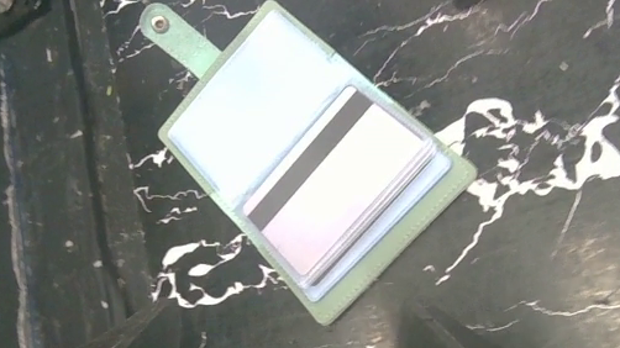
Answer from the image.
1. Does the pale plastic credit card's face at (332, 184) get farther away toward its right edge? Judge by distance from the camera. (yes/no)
No.
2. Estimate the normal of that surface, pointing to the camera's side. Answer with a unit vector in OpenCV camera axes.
(-0.41, -0.30, -0.86)
